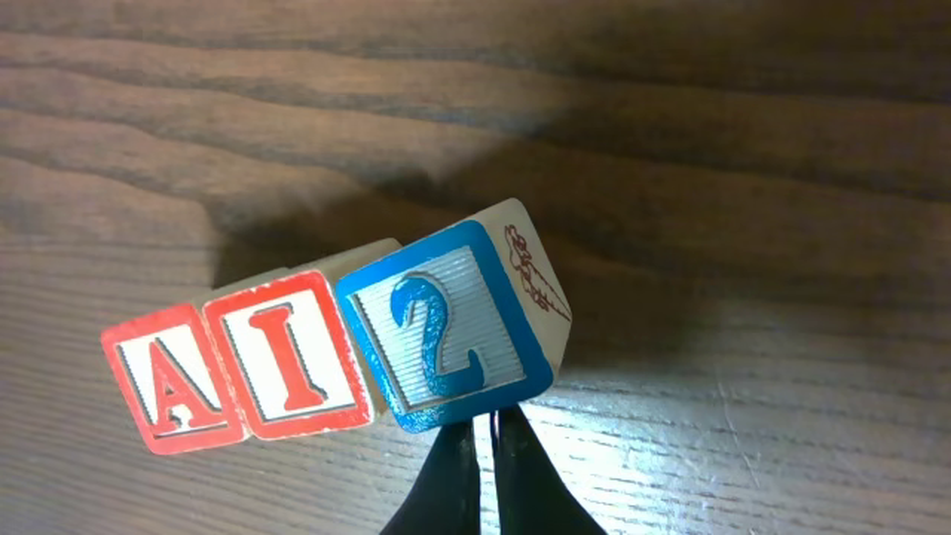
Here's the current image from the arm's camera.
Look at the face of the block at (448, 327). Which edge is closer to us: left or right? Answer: Right.
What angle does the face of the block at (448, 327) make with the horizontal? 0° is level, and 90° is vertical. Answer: 1°.
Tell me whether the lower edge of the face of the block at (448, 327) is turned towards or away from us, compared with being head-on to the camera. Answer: Away.
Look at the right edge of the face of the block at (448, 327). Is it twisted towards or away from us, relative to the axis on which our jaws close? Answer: Towards.
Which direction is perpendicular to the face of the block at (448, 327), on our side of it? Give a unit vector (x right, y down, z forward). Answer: x=-0.27, y=0.22, z=-0.94
